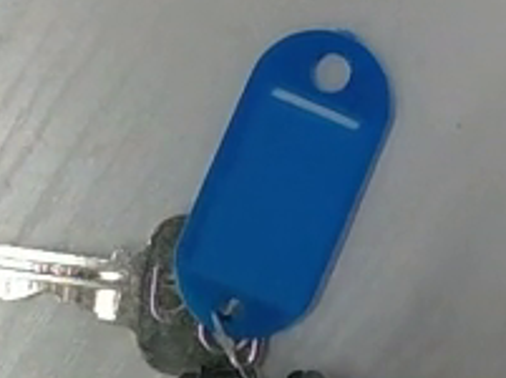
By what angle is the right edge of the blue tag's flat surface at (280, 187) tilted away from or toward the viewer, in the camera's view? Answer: toward the viewer by 1°
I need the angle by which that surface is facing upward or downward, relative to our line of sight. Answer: upward by 8°
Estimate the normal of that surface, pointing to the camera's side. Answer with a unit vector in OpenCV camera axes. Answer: [-0.05, -0.13, -0.99]
